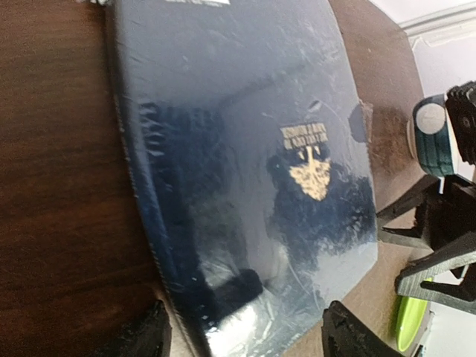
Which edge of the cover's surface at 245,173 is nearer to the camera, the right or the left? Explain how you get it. Normal (right, down, forward): [0.56, -0.03, -0.83]
Result: The left edge
